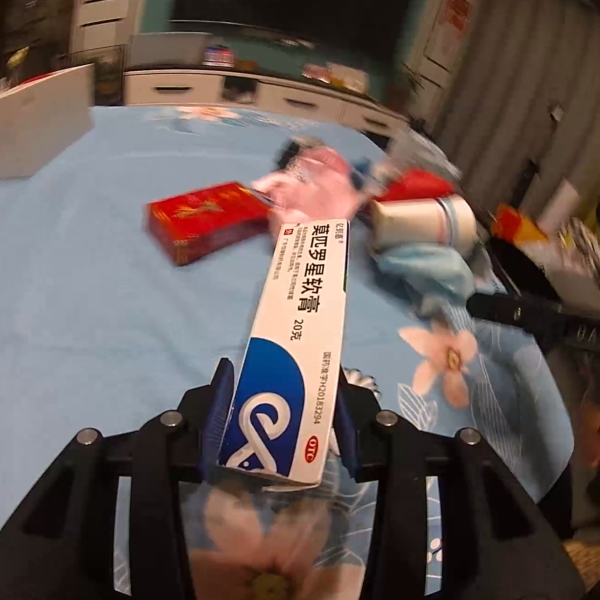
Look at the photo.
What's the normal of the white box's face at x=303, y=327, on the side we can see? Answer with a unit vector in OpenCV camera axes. x=-0.16, y=-0.64, z=-0.75
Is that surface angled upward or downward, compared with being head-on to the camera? up
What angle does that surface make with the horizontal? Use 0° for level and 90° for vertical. 25 degrees
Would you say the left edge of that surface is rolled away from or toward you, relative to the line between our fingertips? away
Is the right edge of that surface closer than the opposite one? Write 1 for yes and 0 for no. 1
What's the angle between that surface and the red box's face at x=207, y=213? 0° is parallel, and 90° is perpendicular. 26 degrees
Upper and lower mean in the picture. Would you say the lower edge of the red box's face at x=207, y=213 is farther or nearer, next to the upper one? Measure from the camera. nearer
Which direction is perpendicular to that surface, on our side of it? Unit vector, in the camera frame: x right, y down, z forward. x=0.29, y=-0.61, z=-0.73
